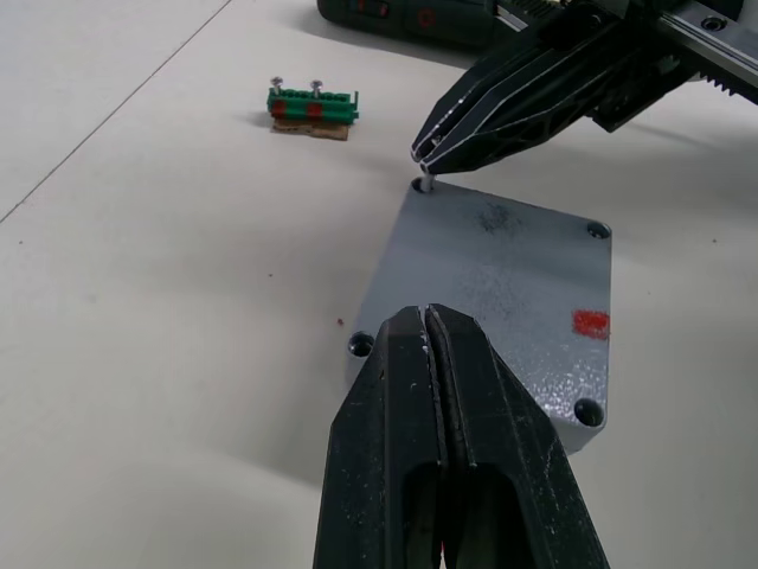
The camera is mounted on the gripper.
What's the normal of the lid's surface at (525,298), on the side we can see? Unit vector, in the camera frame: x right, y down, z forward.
[0.09, -0.53, -0.84]

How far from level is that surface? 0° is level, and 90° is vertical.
3 degrees

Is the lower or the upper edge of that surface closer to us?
the lower edge

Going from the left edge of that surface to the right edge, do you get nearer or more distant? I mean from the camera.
more distant

